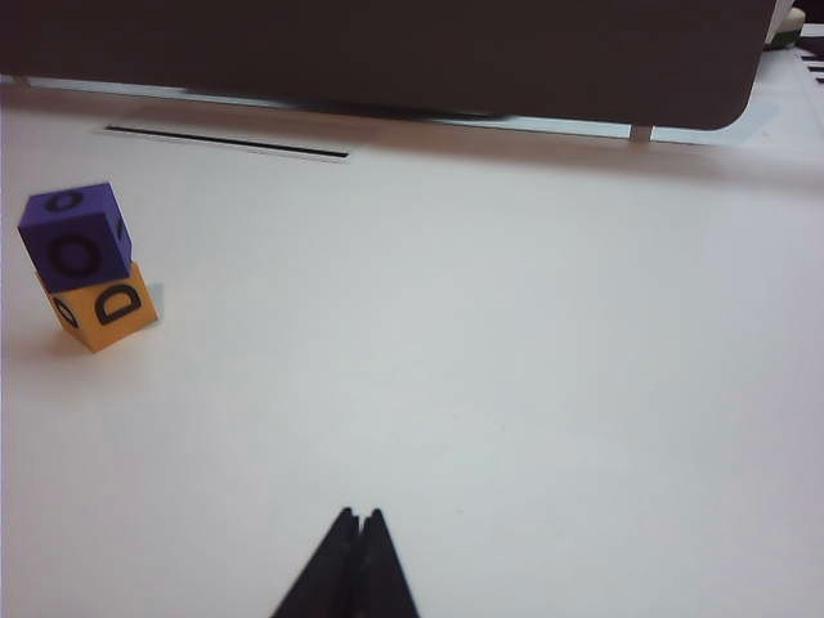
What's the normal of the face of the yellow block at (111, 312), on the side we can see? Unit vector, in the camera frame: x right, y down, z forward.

[0.75, 0.34, -0.57]

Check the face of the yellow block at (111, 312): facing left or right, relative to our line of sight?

right

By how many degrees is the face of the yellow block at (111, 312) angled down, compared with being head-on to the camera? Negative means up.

22

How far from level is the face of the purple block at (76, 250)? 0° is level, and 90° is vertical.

90 degrees

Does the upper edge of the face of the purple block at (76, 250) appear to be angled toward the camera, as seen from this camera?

yes

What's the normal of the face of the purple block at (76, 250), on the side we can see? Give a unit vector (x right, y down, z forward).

[0.37, 0.54, -0.75]

